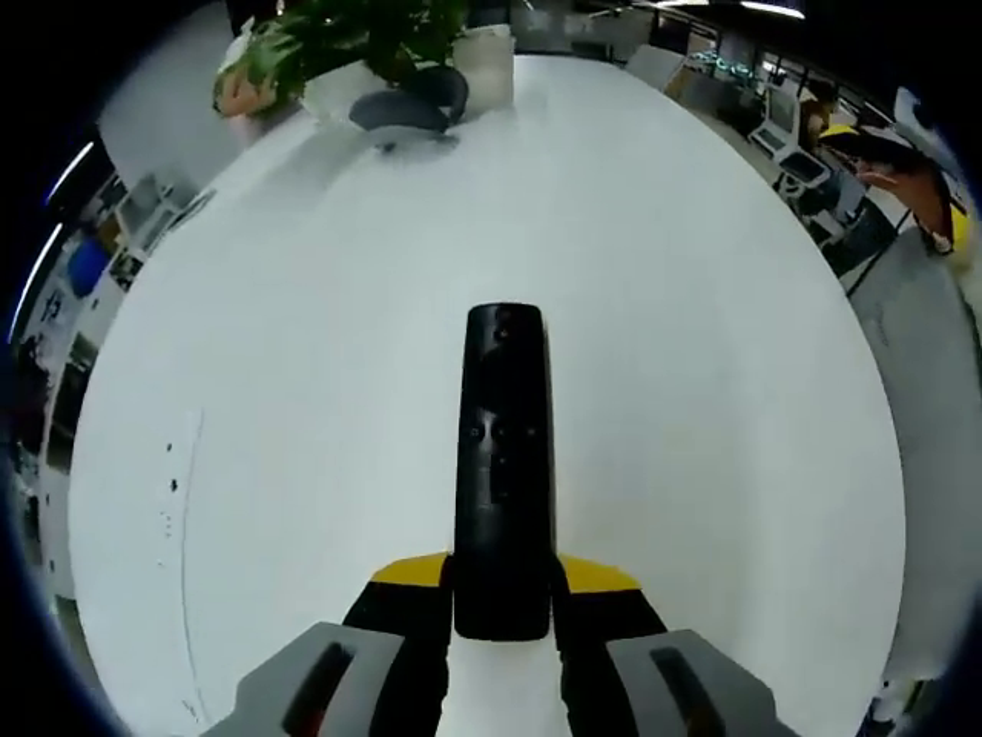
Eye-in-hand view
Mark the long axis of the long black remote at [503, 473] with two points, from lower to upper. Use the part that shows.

[501, 641] and [505, 303]

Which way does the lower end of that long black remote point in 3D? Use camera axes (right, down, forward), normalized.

(-0.03, 0.88, -0.48)

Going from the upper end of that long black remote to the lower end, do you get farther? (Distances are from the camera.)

no

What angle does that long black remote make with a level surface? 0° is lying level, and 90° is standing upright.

2°

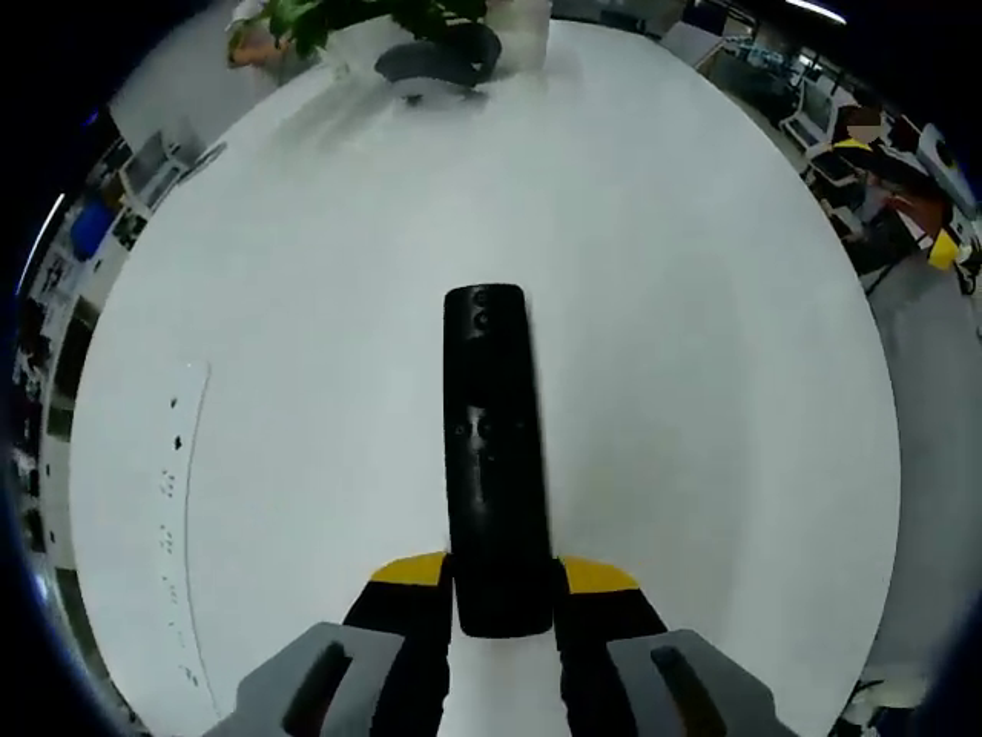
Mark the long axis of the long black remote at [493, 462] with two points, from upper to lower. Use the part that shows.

[484, 284] and [506, 637]

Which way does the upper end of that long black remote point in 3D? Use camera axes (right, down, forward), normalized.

(-0.05, -0.93, 0.36)

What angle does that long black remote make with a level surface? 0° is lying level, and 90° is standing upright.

1°

